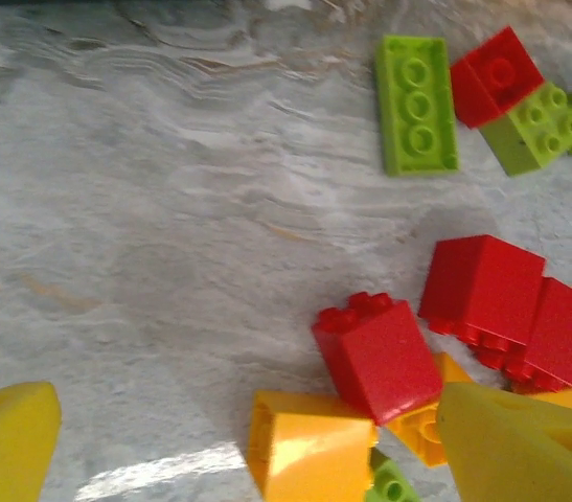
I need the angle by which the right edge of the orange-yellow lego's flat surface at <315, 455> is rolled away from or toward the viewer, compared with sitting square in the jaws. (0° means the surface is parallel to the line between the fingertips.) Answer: 11 degrees away
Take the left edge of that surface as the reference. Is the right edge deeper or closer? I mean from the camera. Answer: deeper
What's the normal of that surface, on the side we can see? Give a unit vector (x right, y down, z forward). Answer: [0.28, -0.01, -0.96]
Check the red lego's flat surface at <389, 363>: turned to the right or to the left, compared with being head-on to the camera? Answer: right
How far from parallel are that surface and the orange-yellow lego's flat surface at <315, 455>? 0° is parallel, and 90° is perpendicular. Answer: 5 degrees
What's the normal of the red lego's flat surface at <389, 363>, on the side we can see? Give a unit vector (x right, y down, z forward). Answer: [0.26, -0.09, -0.96]
